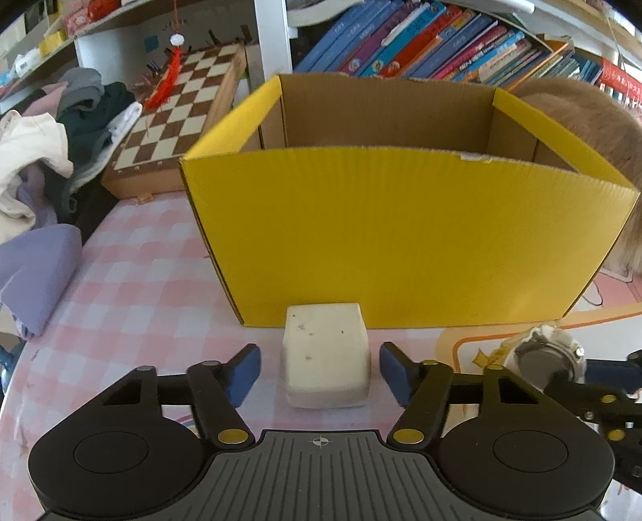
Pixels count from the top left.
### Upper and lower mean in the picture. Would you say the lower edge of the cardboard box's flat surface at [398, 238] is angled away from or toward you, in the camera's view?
away from me

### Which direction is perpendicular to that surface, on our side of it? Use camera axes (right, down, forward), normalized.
[-0.06, 0.71, -0.71]

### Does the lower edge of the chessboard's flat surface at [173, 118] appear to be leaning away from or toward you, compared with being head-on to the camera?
toward me

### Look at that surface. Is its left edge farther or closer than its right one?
farther

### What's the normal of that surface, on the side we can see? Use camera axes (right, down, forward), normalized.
[-0.07, -0.35, -0.93]

